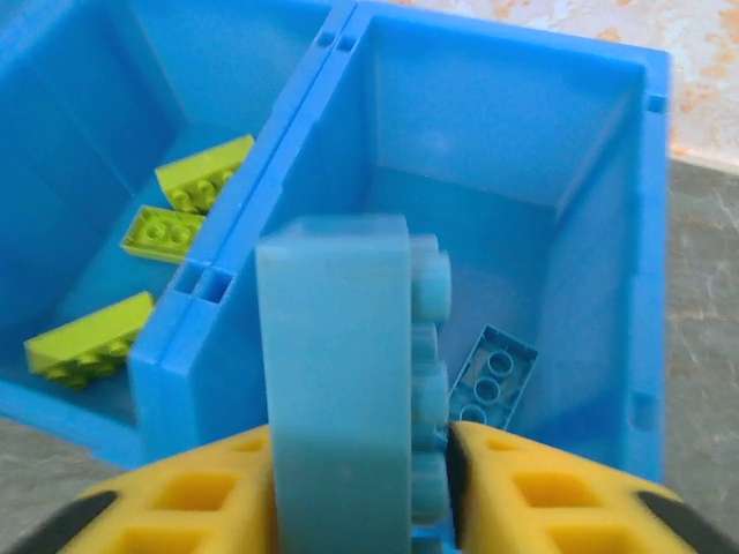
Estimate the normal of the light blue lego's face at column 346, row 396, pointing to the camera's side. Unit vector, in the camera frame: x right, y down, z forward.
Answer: x=0.02, y=0.24, z=-0.97
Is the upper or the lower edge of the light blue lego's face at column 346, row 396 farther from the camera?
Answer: lower
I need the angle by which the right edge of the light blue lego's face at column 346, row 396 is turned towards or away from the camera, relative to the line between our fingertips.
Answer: away by 2 deg
